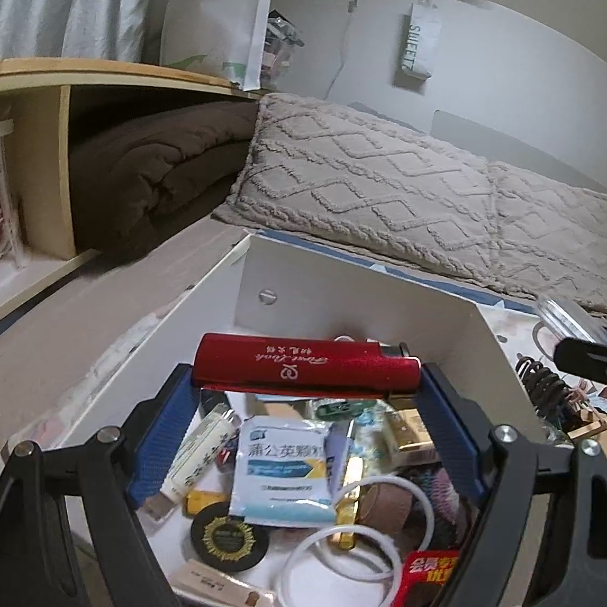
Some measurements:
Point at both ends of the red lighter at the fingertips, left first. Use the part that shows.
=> x=193, y=357 and x=421, y=374
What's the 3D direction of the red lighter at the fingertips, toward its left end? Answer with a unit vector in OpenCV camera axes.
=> (-1.00, -0.08, 0.01)
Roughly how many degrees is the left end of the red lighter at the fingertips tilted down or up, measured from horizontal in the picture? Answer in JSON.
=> {"direction": "up", "degrees": 4}
